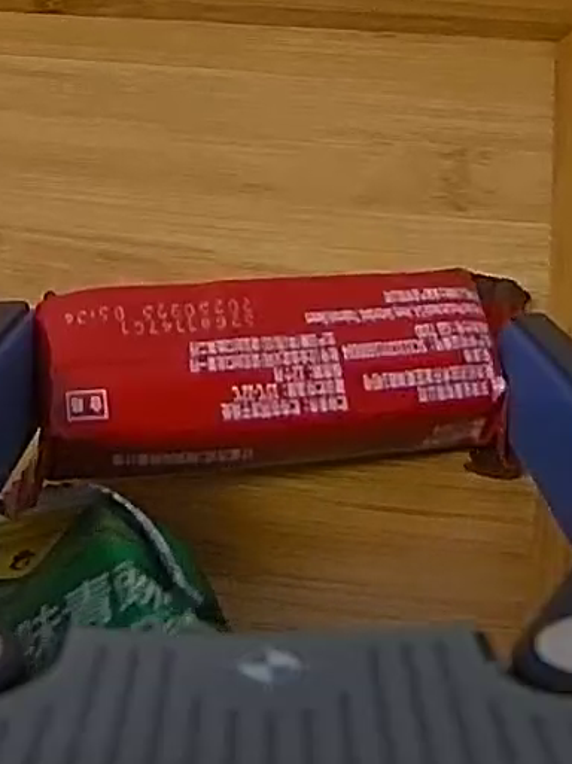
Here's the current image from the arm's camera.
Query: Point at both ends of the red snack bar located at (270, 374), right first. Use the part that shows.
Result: (500, 356) and (39, 382)
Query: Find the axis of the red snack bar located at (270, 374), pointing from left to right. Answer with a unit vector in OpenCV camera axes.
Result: (0.98, -0.06, 0.18)
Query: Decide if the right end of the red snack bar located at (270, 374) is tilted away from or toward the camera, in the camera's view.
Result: away
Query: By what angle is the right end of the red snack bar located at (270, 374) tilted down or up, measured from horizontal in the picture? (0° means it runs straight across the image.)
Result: 3 deg up
